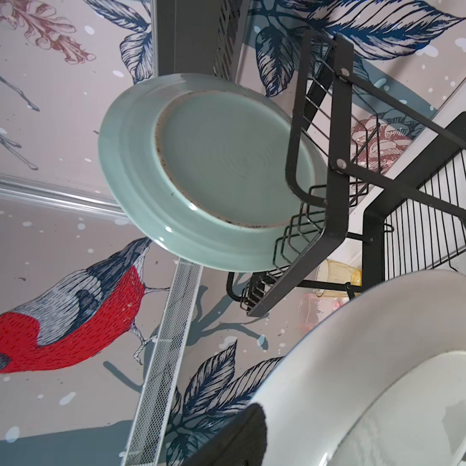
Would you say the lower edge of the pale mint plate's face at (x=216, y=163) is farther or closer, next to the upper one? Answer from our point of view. closer
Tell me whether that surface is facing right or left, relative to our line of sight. right
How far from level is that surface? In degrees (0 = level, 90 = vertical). 85 degrees
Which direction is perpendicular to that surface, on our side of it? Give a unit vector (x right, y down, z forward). x=0.22, y=-0.36, z=-0.91
